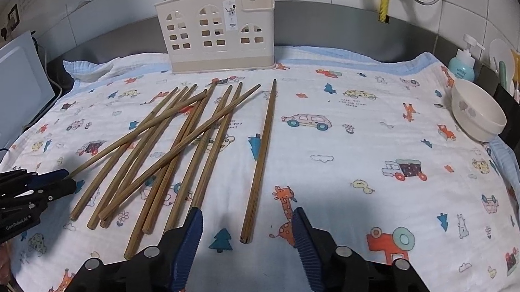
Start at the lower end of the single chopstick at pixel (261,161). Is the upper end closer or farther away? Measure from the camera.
farther away
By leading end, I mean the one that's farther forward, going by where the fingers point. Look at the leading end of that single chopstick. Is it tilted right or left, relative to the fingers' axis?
right
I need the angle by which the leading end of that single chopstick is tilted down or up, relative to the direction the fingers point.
34° up
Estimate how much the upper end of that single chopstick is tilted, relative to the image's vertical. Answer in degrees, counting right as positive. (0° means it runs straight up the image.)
11
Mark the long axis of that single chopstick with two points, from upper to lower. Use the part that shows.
(276,79) and (244,243)
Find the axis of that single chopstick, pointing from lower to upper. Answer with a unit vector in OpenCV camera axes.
[0.14, -0.70, 0.70]
